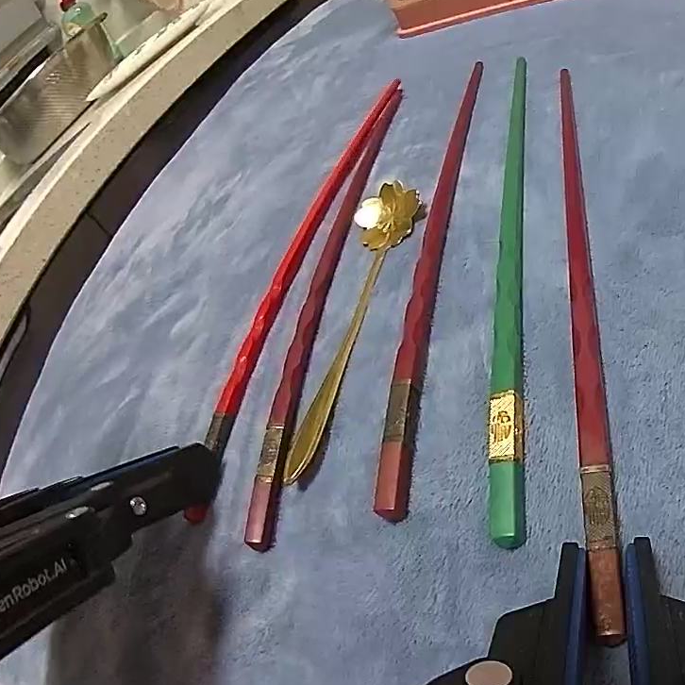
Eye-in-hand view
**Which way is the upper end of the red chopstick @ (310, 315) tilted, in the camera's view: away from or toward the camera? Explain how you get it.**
Ends: upper (398, 91); lower (256, 549)
Axis, lower to upper (right, down, forward): (0.20, -0.80, 0.57)
Result: Away from the camera.

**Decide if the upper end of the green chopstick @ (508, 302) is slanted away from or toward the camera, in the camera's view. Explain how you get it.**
Ends: upper (522, 58); lower (506, 548)
Axis, lower to upper (right, down, forward): (0.17, -0.79, 0.59)
Result: Away from the camera.

